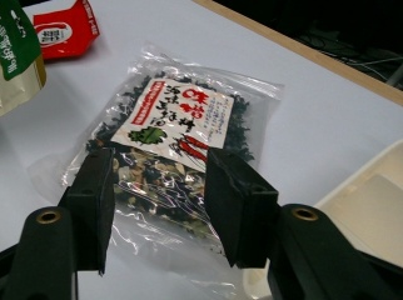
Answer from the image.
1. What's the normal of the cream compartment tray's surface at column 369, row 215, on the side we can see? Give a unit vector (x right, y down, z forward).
[-0.74, 0.39, -0.56]
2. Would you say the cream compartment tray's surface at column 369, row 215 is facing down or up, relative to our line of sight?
Down.
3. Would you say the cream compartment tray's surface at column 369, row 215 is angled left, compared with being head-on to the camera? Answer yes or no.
Yes.
